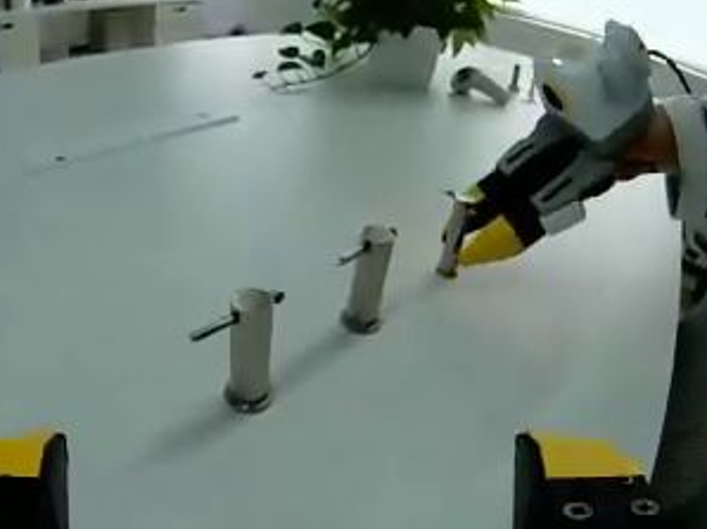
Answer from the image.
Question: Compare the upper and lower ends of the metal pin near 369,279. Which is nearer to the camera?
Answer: Upper

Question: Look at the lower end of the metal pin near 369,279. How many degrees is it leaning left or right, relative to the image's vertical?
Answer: 12 degrees left

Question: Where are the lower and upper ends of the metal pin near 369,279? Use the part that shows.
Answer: 357,333 and 379,224

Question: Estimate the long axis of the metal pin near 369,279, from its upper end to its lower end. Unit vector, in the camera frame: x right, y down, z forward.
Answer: [-0.15, 0.83, 0.54]

